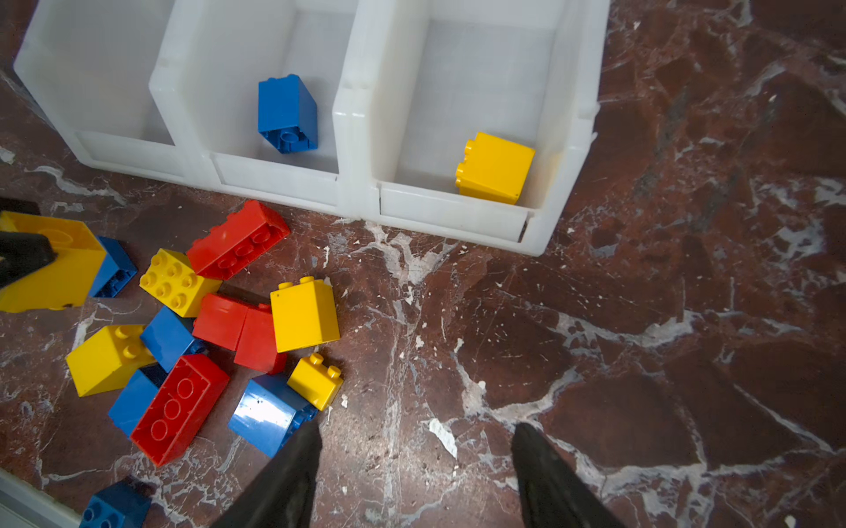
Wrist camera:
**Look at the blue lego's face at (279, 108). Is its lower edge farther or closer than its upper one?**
closer

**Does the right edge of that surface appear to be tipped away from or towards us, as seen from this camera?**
towards

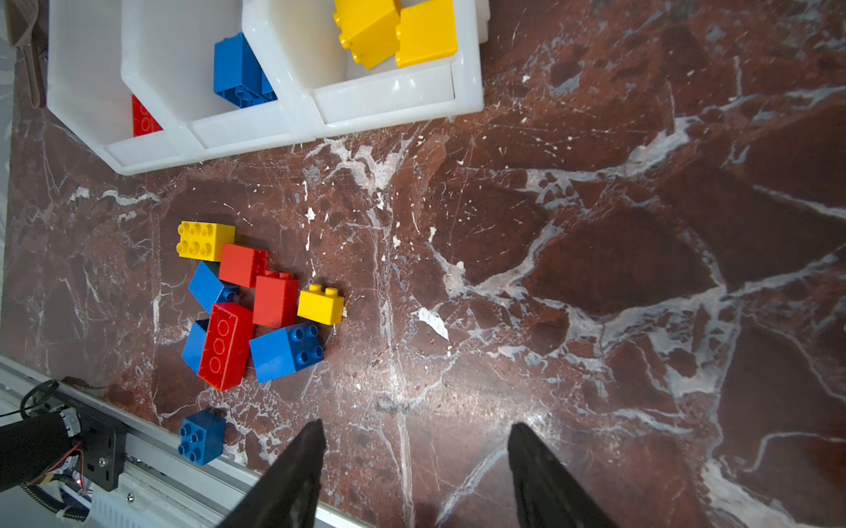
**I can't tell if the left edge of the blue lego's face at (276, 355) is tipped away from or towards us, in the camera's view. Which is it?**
away

